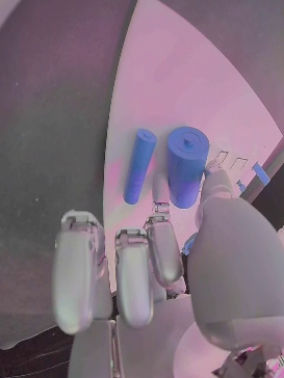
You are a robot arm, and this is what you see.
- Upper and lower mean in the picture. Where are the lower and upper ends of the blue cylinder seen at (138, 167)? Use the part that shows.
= (128, 203) and (149, 131)
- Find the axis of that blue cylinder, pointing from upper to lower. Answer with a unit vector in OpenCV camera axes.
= (-0.28, 0.71, 0.64)
